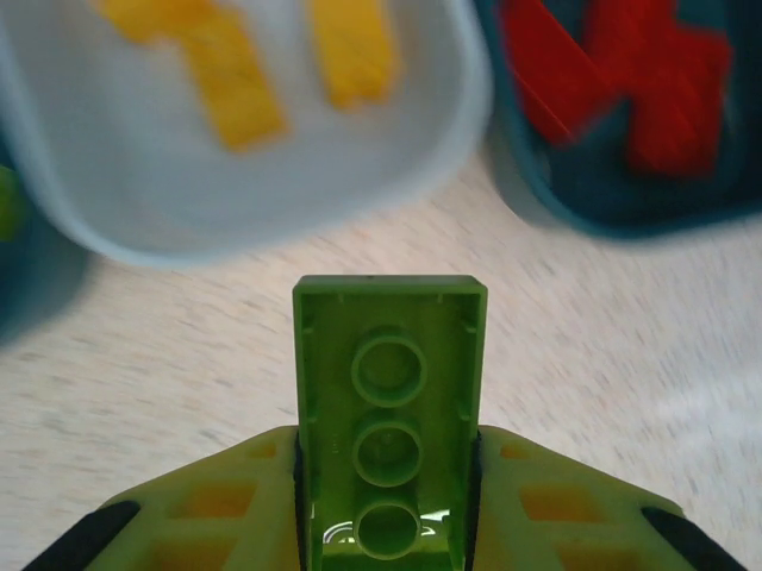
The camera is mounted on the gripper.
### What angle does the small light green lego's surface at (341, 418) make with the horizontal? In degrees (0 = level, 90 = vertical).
11°

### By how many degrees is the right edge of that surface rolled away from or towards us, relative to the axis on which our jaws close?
3° away from us

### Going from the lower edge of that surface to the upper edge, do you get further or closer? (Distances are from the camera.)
Closer

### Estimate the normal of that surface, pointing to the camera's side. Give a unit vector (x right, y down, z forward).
(0.04, 0.22, -0.97)

